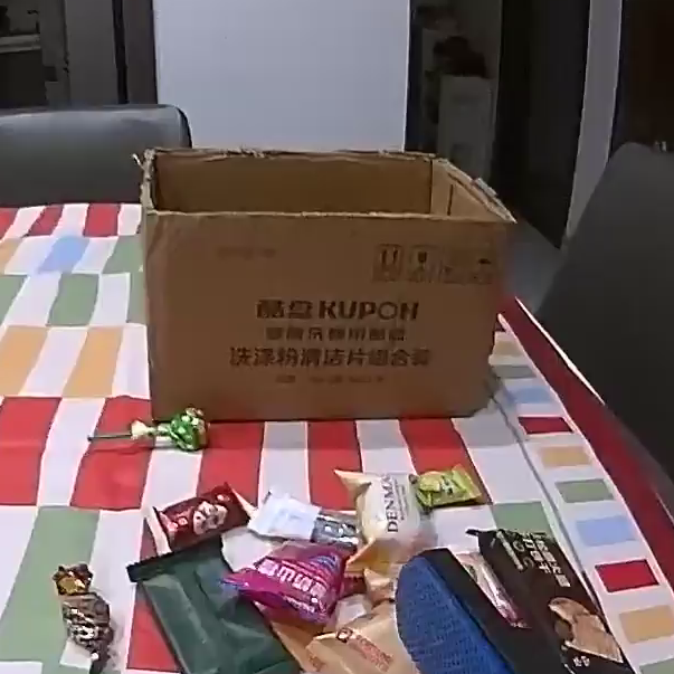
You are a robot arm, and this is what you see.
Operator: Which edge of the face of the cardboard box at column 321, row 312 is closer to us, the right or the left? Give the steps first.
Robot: Normal (right, down, forward): x=0.17, y=0.52, z=-0.84
Result: Left
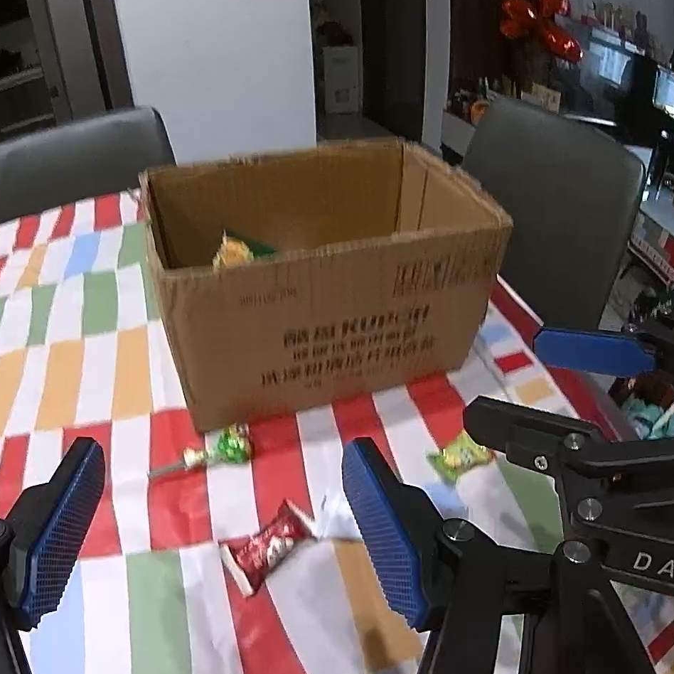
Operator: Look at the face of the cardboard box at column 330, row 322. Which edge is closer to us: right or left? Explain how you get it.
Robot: Normal (right, down, forward): x=0.35, y=0.70, z=-0.63
Result: Left
